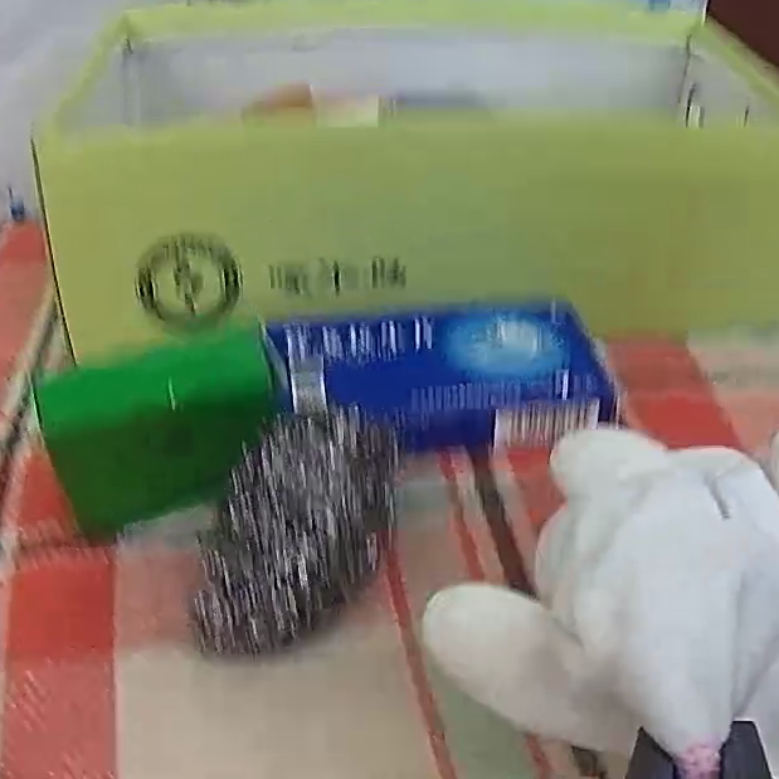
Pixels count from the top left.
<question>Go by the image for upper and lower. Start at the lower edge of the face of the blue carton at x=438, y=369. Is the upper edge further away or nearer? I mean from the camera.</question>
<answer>Further away</answer>
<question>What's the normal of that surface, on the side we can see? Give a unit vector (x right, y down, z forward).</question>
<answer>(0.01, -0.77, -0.63)</answer>
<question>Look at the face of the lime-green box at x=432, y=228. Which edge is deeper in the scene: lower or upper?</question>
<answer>Lower</answer>
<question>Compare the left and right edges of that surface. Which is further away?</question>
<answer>Right</answer>
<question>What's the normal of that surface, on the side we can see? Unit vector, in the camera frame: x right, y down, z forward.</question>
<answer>(0.12, 0.62, -0.77)</answer>
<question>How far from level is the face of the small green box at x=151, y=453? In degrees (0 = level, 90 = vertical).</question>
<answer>79°</answer>
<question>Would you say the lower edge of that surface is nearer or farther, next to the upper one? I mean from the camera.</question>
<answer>Farther</answer>
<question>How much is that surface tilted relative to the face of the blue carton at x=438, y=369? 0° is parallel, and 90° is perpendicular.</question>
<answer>80°</answer>
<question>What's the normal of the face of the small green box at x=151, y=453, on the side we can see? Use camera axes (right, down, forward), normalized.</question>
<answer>(0.21, 0.75, -0.63)</answer>
